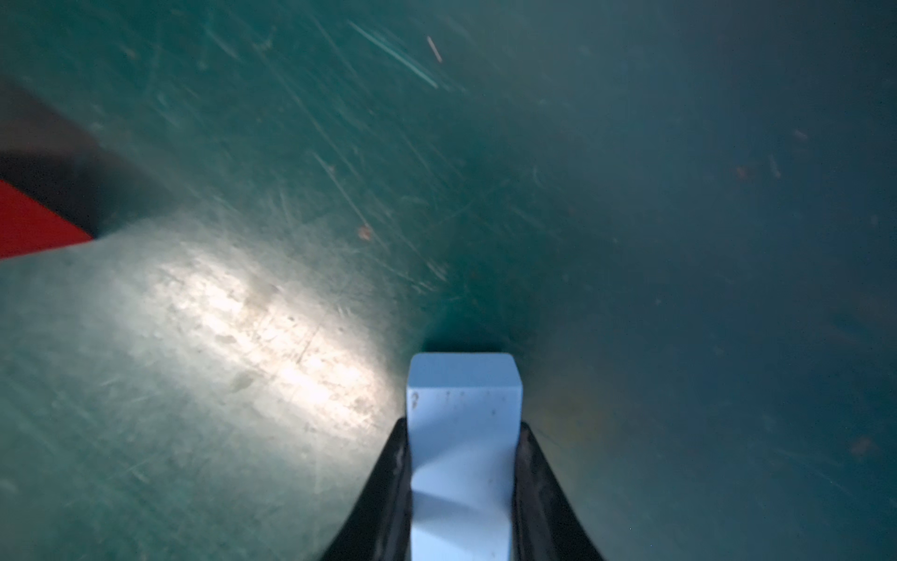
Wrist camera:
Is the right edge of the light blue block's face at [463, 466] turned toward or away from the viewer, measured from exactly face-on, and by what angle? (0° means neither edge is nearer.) Away from the viewer by 5°.
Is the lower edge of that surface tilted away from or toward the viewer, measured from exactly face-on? Away from the viewer.
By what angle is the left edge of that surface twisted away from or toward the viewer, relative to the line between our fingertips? Toward the viewer by 1°.
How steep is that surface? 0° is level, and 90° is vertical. 2°.
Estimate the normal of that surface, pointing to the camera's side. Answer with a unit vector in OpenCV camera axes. (0.03, 0.21, -0.98)
